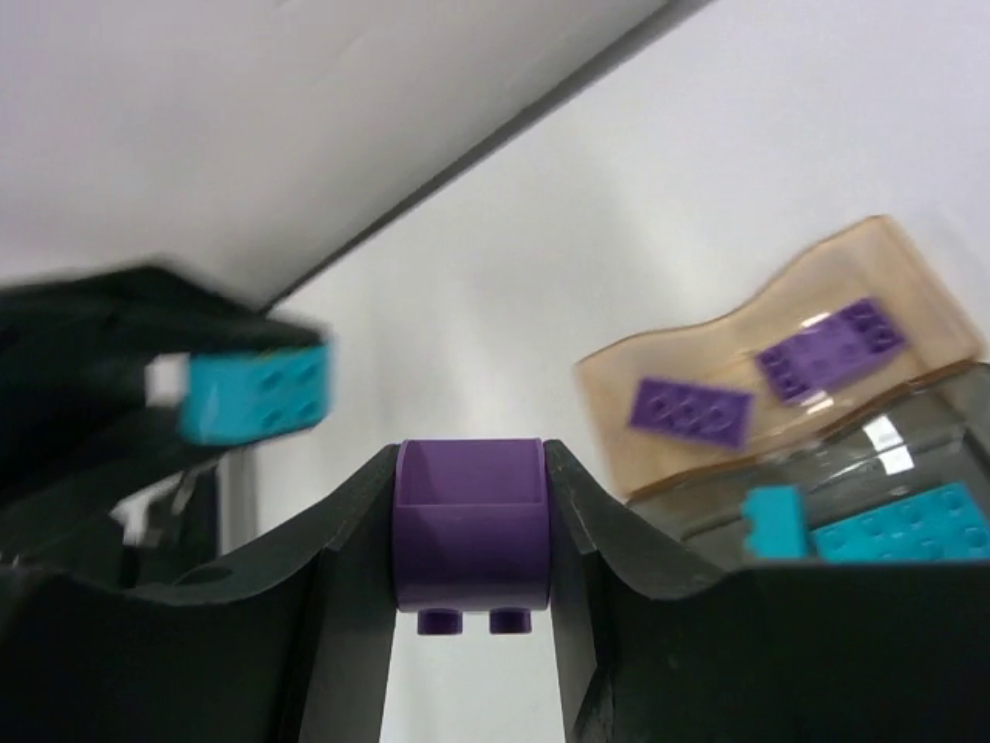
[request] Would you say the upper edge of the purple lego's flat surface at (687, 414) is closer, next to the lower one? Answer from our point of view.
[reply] No.
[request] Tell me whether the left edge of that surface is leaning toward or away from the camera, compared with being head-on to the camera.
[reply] Away from the camera.
